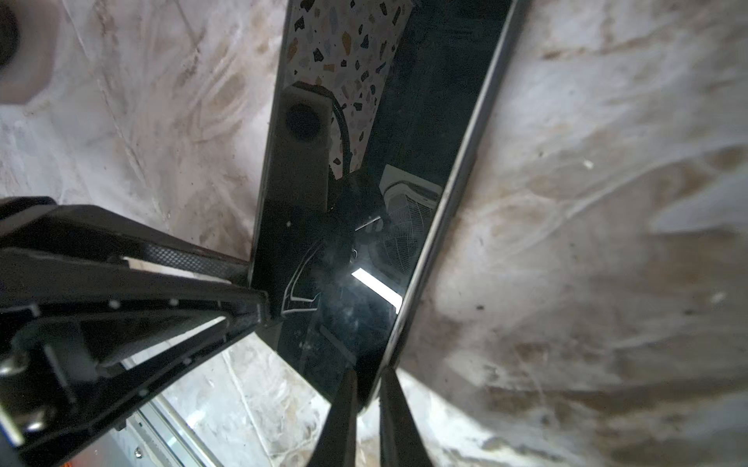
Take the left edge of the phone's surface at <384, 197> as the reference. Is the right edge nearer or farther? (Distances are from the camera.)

nearer

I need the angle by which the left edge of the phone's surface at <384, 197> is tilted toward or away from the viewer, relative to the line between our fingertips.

25° away

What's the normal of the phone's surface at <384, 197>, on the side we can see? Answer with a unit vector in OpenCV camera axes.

x=-0.40, y=0.12, z=-0.91

